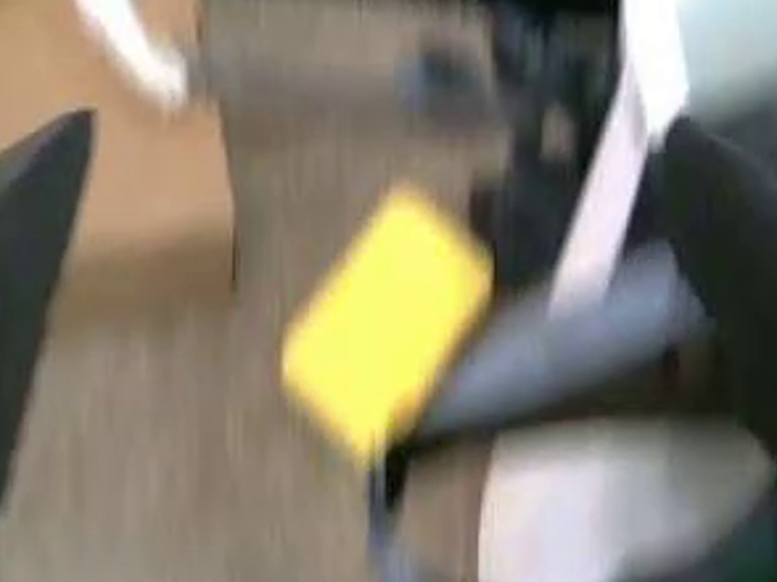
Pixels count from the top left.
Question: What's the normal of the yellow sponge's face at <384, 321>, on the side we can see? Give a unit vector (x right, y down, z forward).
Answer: x=0.23, y=-0.49, z=-0.84

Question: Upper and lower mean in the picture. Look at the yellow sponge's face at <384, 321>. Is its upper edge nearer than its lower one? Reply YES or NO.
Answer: NO

